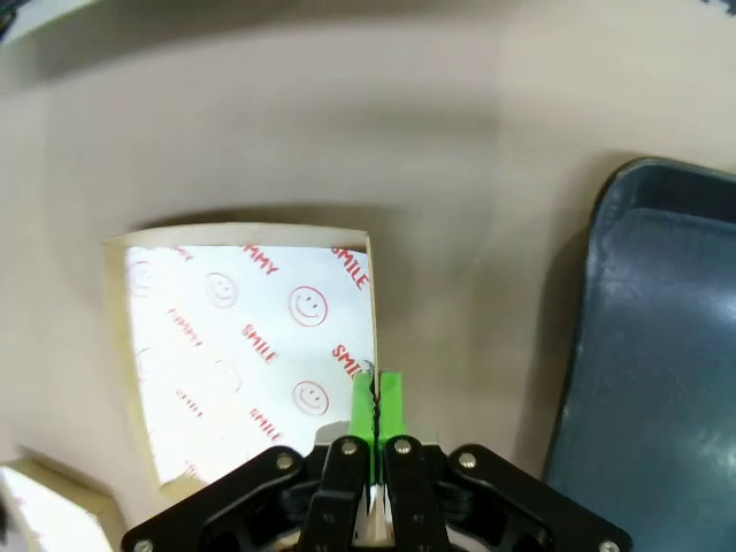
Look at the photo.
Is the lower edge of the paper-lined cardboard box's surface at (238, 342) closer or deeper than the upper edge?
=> Deeper
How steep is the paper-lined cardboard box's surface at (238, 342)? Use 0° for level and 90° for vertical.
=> 4 degrees
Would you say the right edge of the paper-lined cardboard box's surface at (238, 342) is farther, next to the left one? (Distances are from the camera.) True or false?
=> False
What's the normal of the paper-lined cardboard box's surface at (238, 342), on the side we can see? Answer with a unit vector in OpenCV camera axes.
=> [-0.19, 0.17, -0.97]
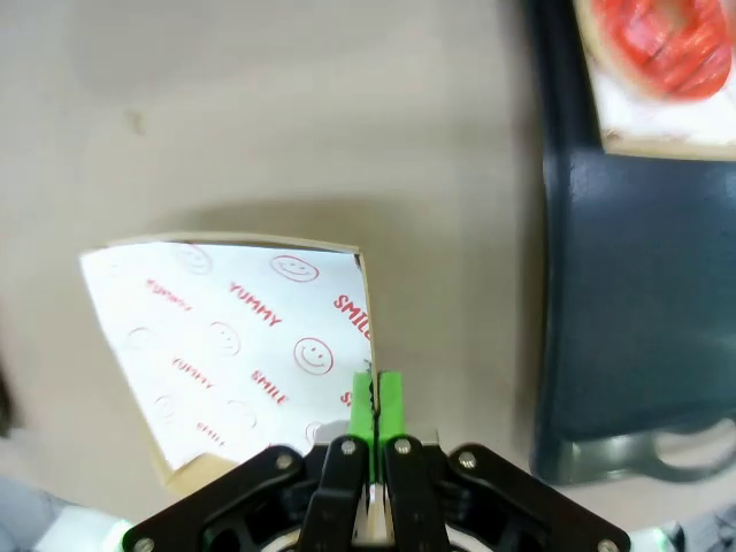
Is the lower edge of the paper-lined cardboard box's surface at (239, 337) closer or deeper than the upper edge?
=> Deeper
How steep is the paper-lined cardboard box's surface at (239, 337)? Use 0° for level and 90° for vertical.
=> 4 degrees
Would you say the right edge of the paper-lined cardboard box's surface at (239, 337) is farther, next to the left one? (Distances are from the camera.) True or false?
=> False
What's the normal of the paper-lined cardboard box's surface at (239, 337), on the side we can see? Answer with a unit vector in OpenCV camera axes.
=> [-0.15, 0.33, -0.93]
